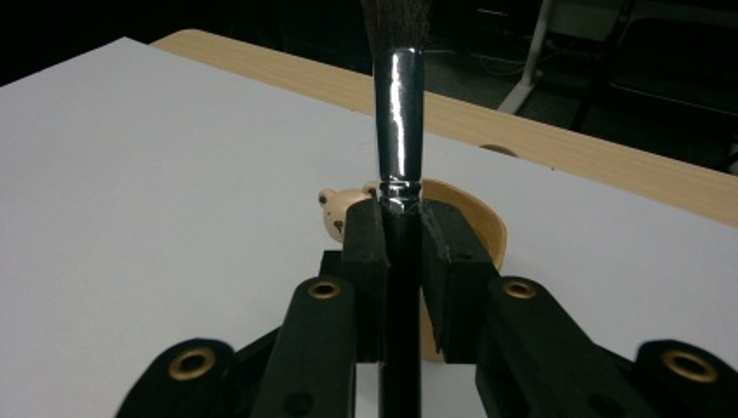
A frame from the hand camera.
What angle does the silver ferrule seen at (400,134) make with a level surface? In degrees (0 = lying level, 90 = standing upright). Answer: 47 degrees.
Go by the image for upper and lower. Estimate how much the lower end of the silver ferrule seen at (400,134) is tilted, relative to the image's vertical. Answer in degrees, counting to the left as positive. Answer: -1
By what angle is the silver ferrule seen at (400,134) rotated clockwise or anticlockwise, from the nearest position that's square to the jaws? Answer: 2 degrees anticlockwise.
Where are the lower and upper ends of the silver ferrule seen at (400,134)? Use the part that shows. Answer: (401,213) and (398,49)
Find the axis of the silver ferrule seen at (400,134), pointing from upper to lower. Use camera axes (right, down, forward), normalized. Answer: (0.03, 1.00, 0.08)
